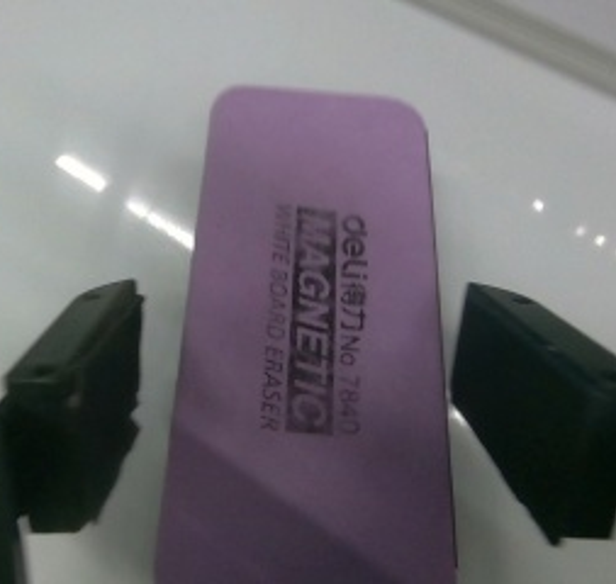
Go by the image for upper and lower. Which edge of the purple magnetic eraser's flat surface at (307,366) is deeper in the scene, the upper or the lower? upper
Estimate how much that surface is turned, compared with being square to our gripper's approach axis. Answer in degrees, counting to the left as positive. -1
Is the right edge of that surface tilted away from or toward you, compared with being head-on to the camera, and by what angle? away by 8 degrees
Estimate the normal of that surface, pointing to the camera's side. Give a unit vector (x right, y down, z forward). x=0.13, y=-0.35, z=-0.93
